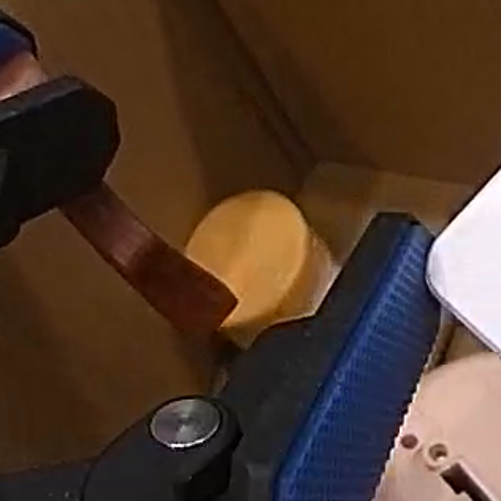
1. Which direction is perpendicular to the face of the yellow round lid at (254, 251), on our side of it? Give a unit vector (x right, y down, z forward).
[-0.49, -0.44, -0.75]
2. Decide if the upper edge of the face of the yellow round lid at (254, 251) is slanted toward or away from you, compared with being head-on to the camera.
away from me
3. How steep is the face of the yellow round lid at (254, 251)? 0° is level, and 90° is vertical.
6 degrees
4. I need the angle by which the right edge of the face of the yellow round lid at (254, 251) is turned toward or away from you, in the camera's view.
toward me by 33 degrees
